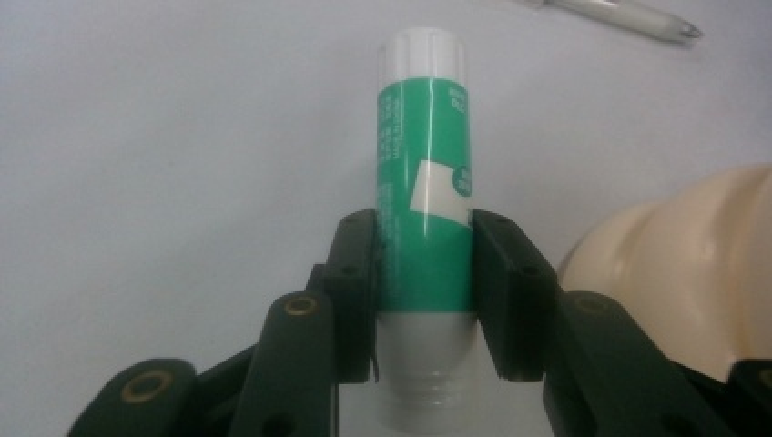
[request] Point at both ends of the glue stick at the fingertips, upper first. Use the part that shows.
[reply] <417, 28> and <427, 432>
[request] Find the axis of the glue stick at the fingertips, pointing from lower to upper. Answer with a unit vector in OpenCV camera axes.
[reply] x=-0.01, y=-0.99, z=0.14
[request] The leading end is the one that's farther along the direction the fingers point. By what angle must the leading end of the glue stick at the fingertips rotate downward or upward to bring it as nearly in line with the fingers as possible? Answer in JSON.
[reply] {"turn": "down", "degrees": 65}
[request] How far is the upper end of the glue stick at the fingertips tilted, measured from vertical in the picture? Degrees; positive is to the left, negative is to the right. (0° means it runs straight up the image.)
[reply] 1
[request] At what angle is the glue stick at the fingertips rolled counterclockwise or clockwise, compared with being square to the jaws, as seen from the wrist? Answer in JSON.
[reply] {"direction": "CCW", "degrees": 1}
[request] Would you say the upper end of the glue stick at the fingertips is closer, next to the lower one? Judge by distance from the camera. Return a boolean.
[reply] false
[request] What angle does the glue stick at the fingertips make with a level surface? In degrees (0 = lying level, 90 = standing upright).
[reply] 8 degrees
